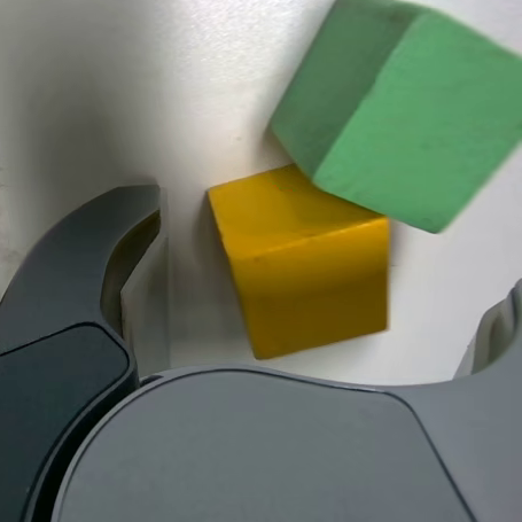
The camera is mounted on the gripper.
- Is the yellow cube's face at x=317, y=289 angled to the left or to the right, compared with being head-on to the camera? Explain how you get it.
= Normal (right, down, forward): x=0.22, y=0.55, z=-0.81
Result: To the right.
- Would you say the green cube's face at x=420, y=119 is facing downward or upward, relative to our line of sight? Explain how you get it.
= Normal (right, down, forward): x=0.17, y=0.55, z=-0.81
Result: Downward.
